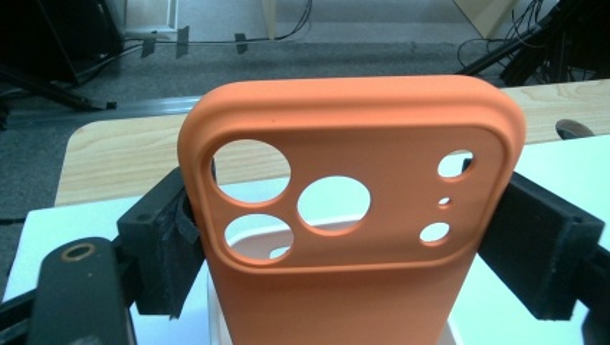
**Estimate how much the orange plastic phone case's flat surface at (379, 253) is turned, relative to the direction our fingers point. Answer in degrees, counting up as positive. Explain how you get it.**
Normal (right, down, forward): (0.05, 0.50, -0.87)
Fingers: (0.00, -0.30, 0.95)
Result: -12

